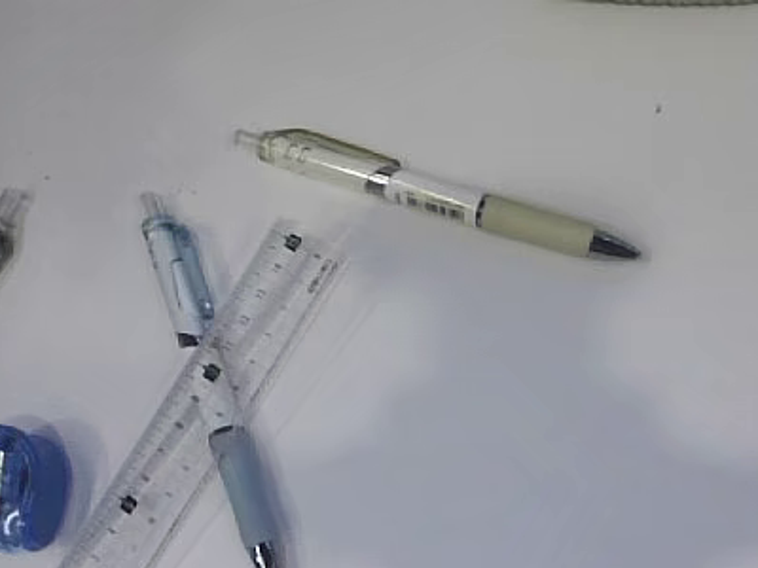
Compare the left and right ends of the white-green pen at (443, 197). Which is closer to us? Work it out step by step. Ends: left (236, 132); right (638, 258)
Axis, right to left (right, down, forward): x=-0.87, y=-0.29, z=0.39
Result: Right
